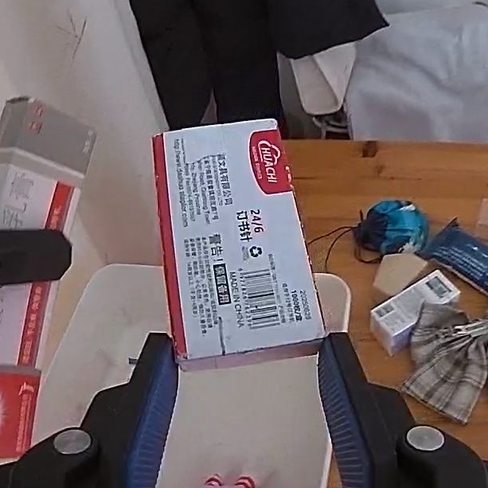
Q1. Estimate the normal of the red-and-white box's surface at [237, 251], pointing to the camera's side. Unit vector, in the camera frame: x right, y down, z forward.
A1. [-0.05, -0.39, -0.92]

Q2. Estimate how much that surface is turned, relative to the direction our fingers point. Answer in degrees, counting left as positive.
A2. 4

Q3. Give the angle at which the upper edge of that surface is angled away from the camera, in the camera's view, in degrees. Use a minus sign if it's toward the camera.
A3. 22

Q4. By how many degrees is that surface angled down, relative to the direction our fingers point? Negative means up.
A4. -40

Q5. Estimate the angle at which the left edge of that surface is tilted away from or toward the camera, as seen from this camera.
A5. 4 degrees away from the camera

